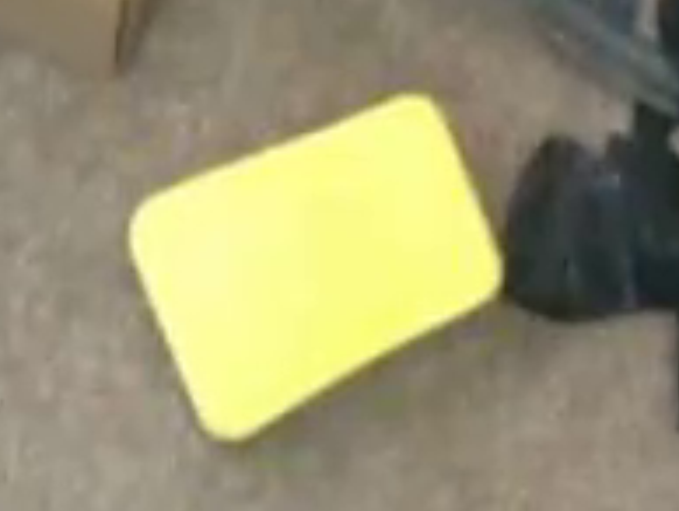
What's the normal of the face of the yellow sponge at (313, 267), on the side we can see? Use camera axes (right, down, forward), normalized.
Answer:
(0.18, -0.23, -0.96)
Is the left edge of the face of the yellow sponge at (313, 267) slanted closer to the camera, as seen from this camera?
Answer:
yep
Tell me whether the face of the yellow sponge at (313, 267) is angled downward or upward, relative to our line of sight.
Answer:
upward
